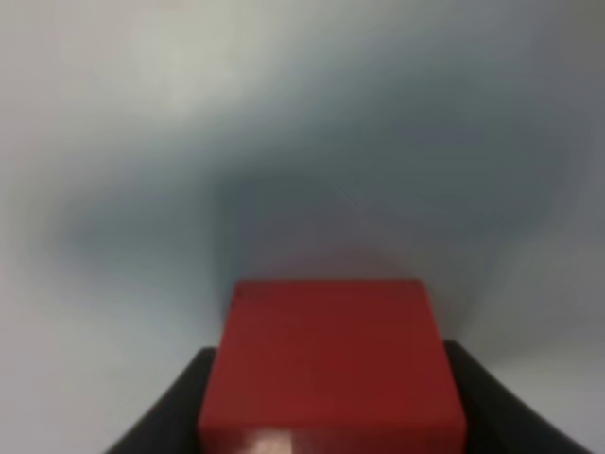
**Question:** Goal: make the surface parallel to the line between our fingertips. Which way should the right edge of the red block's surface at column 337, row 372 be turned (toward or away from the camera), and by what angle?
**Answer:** turn it away from the camera by 2°

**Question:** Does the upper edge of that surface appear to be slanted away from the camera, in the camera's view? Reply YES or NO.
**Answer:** YES

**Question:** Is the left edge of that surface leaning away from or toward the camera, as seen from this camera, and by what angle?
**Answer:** 0°

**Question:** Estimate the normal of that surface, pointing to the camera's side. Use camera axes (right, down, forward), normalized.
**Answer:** x=-0.04, y=-0.82, z=-0.57

